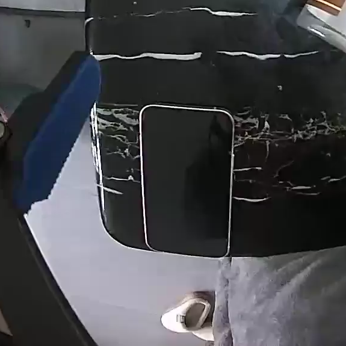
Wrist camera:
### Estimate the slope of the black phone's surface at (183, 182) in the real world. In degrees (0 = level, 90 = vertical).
2 degrees.

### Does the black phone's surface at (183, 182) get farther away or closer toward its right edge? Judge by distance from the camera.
Closer.

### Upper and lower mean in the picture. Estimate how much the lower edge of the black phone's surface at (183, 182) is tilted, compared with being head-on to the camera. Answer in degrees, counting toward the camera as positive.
-28

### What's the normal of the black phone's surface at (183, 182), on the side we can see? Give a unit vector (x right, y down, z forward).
x=-0.17, y=0.44, z=-0.88

